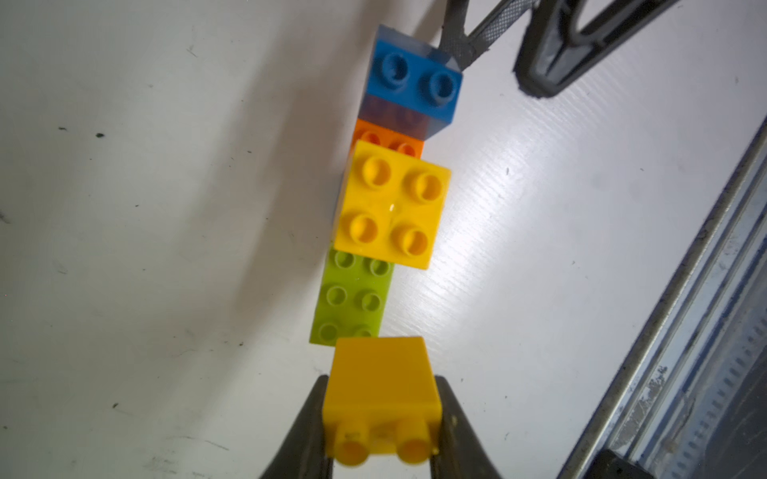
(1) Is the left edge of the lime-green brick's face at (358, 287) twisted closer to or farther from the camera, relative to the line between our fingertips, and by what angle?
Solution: 7 degrees closer to the camera
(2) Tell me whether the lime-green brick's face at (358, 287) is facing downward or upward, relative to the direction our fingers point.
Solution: upward
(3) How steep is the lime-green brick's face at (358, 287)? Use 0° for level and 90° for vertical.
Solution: 5 degrees
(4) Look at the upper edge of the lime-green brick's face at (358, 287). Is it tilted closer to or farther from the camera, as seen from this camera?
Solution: closer to the camera
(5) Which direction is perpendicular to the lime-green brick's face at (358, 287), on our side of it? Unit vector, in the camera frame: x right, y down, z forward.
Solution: [0.13, 0.09, -0.99]
